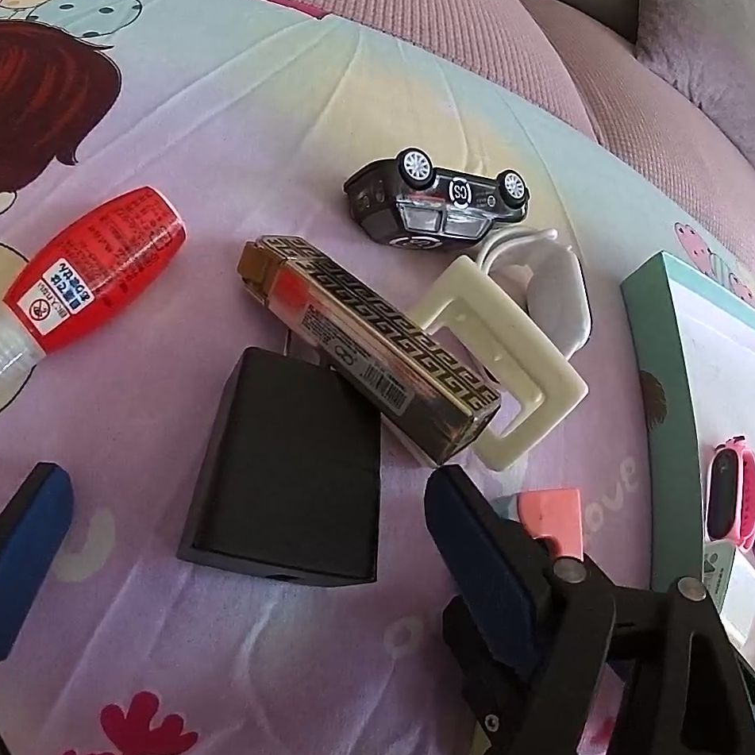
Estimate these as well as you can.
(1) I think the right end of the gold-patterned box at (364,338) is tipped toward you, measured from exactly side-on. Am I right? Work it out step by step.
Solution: Ends: right (475,440); left (249,239)
Axis, left to right (right, down, forward): x=0.69, y=0.64, z=-0.34
Result: Yes
